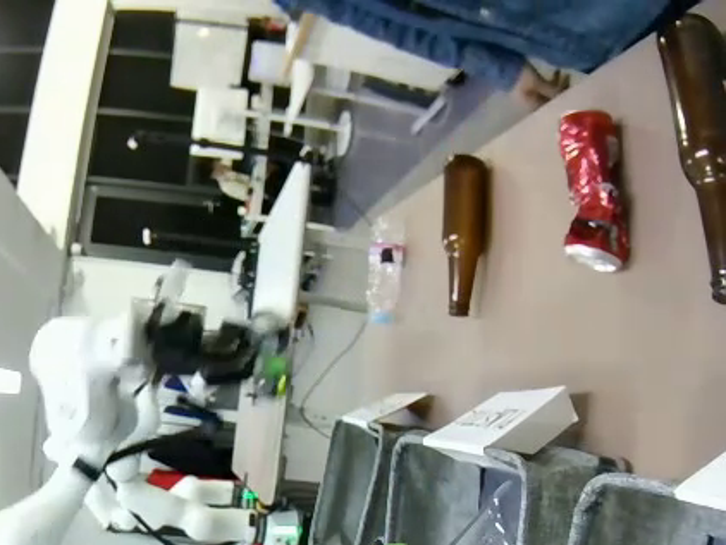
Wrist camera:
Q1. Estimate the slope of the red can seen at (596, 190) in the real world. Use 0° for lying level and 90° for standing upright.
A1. 2°

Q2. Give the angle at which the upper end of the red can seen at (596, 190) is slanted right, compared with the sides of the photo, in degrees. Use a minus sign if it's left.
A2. -6

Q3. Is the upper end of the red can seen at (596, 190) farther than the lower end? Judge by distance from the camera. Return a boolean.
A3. true

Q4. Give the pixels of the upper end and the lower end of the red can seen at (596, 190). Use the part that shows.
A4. (585, 111) and (603, 270)

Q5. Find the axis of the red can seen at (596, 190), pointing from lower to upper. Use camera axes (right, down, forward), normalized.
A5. [0.05, -0.95, 0.30]

